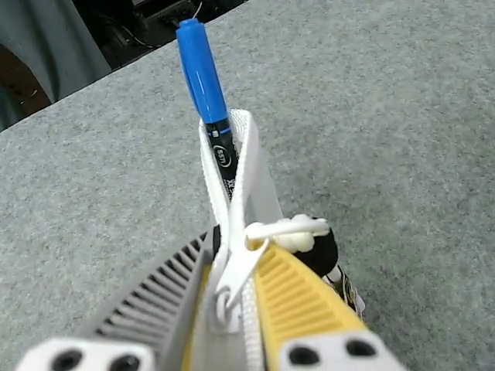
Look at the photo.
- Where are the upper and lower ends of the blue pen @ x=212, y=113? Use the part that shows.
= x=184, y=20 and x=238, y=196
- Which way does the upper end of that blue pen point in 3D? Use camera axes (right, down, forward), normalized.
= x=-0.25, y=-0.88, z=-0.40
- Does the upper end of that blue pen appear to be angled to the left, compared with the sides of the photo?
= yes
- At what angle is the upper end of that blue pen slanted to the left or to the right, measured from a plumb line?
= left by 1 deg
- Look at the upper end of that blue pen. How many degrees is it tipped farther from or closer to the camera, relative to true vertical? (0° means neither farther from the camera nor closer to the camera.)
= farther by 37 deg
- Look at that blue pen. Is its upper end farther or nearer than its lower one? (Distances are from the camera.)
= nearer
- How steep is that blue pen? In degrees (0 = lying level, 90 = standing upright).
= 53 deg
